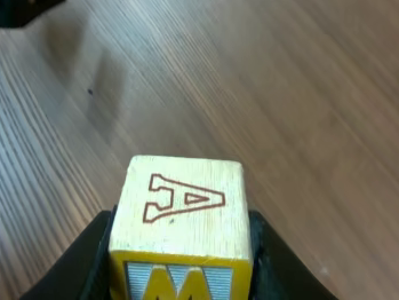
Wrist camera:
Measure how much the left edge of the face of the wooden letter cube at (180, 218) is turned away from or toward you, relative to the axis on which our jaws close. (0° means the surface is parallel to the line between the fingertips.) 0 deg.
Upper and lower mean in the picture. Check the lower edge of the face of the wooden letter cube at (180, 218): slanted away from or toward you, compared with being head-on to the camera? Toward.
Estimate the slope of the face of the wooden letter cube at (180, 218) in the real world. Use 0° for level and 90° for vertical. 46 deg.
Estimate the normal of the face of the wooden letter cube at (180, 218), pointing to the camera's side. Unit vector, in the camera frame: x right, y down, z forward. x=0.04, y=-0.72, z=-0.69
